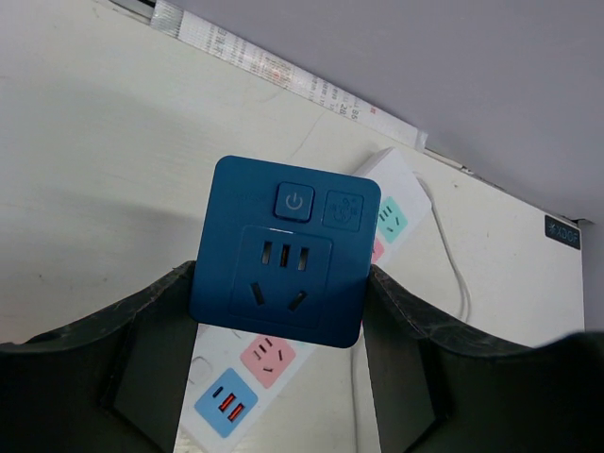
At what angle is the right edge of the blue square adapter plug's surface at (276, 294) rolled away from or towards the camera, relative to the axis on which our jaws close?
1 degree away from the camera
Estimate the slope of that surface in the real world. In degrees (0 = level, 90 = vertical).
30 degrees
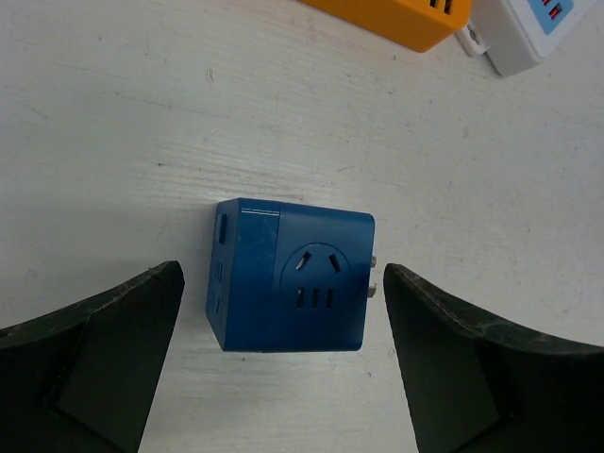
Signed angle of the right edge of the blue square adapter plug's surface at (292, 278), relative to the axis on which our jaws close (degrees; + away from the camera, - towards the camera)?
18
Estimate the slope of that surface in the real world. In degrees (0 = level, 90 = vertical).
2 degrees
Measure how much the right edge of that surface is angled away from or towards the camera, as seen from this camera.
17 degrees away from the camera
